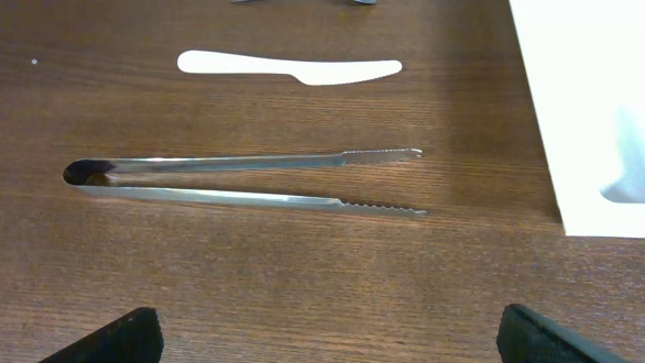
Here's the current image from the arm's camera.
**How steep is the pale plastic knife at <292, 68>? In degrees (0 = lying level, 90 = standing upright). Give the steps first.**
Ends: right <400, 77>; left <177, 60>
Axis, left to right (right, down, forward): x=0.97, y=0.13, z=-0.22
Up: x=-0.13, y=-0.48, z=-0.86
Result: 0°

